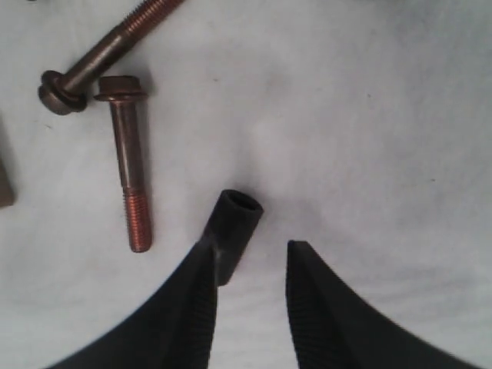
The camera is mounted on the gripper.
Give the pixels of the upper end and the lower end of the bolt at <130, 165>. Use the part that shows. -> <118, 76> and <142, 252>
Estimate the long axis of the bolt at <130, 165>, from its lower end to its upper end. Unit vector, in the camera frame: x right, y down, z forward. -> (-0.07, -0.97, -0.23)
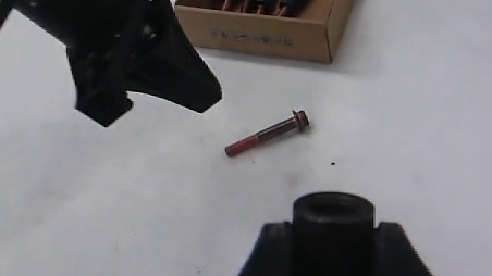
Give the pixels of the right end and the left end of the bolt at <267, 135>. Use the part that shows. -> <307, 117> and <226, 153>
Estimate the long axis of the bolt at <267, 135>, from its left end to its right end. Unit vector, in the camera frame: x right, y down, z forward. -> (0.92, -0.40, -0.03)
